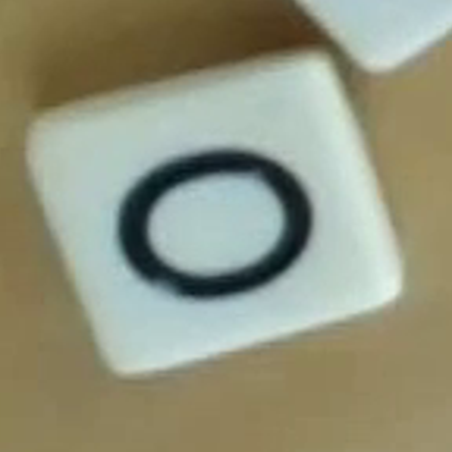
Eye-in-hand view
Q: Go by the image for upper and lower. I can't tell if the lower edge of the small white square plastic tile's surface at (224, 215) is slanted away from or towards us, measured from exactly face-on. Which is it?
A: Away.
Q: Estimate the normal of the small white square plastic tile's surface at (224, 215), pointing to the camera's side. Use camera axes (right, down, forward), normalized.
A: (-0.12, 0.47, -0.87)
